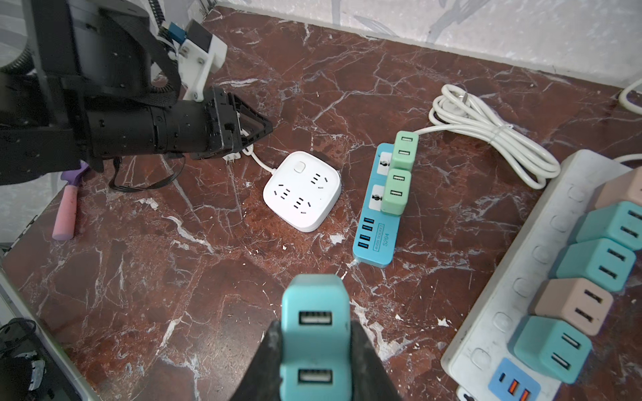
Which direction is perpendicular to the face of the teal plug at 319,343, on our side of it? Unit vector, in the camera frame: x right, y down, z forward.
(0.01, -0.18, -0.98)

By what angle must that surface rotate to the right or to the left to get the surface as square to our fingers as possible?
Turn it 3° right

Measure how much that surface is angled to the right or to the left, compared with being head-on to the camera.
0°

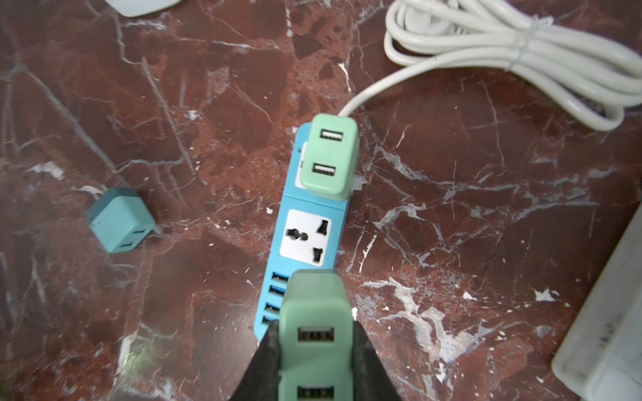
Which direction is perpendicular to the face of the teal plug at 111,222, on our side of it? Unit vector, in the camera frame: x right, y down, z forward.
(-0.10, -0.04, -0.99)

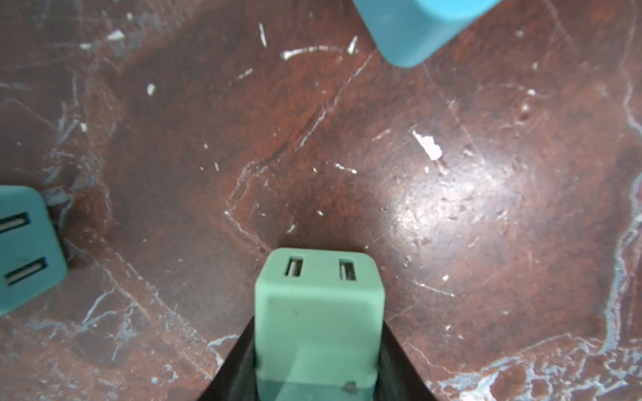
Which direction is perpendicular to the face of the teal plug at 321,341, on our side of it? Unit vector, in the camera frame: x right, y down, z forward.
(-0.03, 0.13, -0.99)

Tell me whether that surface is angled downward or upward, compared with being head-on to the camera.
Down

